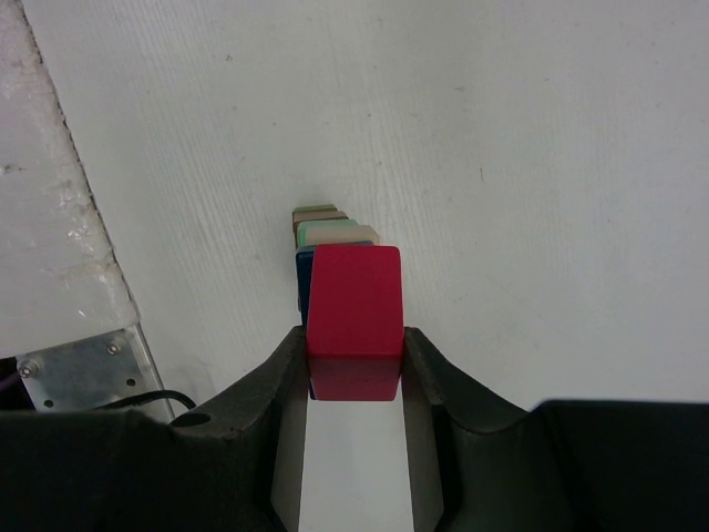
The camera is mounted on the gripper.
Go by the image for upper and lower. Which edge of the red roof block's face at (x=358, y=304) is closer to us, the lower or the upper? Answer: the lower edge
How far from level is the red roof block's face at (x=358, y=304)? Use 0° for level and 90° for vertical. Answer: 43°
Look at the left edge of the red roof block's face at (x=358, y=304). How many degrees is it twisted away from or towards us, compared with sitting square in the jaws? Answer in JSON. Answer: {"direction": "towards", "degrees": 3}
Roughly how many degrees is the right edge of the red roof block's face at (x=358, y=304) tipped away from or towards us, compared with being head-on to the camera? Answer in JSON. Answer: {"direction": "away", "degrees": 3}
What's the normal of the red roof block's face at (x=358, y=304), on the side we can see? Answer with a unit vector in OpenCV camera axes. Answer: x=0.03, y=-0.51, z=-0.86
